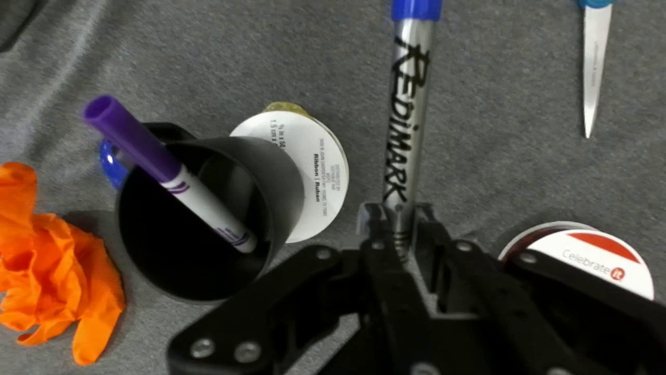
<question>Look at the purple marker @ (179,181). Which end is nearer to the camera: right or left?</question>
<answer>The left end.</answer>
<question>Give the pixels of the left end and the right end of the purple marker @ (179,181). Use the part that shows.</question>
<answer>(92,100) and (253,250)</answer>
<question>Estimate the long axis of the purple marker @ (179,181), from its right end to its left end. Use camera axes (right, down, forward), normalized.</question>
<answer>[-0.26, -0.53, -0.81]</answer>
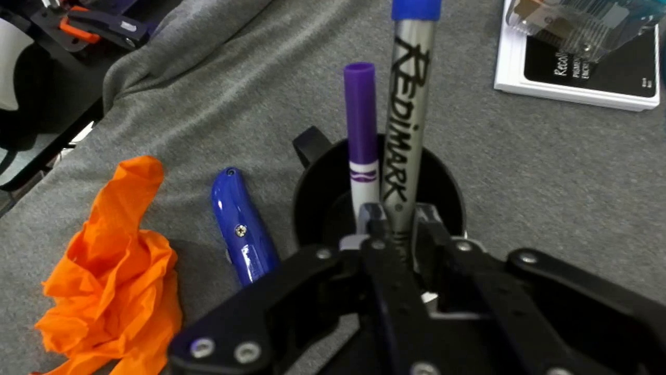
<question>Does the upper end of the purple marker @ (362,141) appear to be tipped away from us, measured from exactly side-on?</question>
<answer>No.</answer>
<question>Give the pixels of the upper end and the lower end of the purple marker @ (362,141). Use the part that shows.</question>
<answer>(358,62) and (366,217)</answer>
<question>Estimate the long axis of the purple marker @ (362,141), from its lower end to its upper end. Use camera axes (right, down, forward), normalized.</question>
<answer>[-0.09, -0.84, -0.54]</answer>
